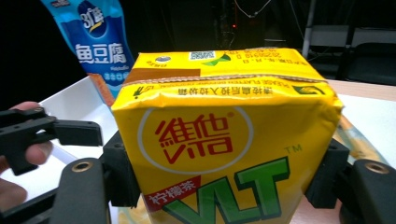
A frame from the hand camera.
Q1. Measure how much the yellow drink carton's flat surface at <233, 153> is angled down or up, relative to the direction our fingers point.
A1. Down by 15°.

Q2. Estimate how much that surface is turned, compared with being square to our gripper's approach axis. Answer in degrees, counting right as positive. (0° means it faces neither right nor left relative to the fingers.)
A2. 0

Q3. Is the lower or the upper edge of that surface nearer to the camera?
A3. Upper.

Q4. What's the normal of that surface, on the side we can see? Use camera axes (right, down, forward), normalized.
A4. (0.00, 0.54, -0.84)

